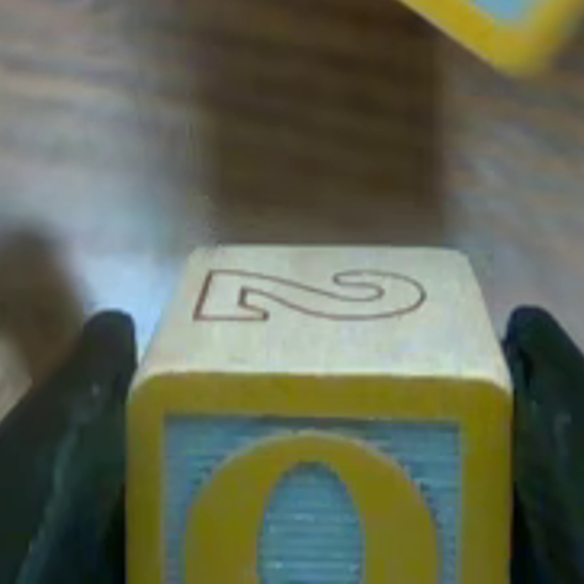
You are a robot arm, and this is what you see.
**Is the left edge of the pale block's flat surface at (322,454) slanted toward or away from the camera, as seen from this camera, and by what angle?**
1° away.

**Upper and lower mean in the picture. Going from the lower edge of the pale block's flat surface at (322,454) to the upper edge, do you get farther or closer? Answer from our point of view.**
Closer.

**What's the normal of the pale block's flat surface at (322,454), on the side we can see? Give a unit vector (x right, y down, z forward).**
(-0.04, 0.15, -0.99)

